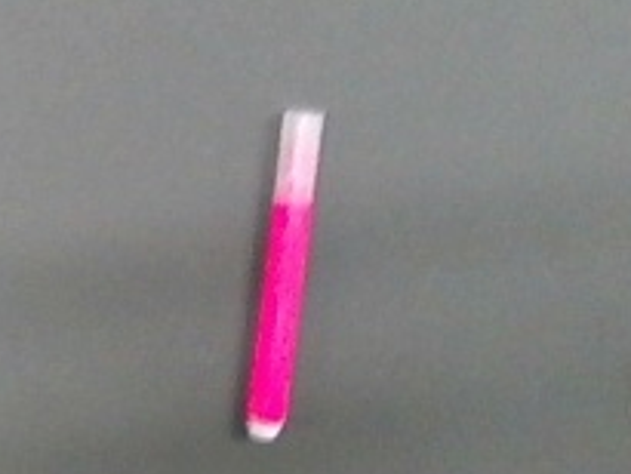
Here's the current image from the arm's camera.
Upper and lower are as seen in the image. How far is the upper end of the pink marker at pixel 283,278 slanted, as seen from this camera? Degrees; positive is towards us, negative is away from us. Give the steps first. Ends: upper 303,109; lower 264,442
Axis, lower to upper (right, down, forward): (0.10, -0.99, -0.11)
Result: 9
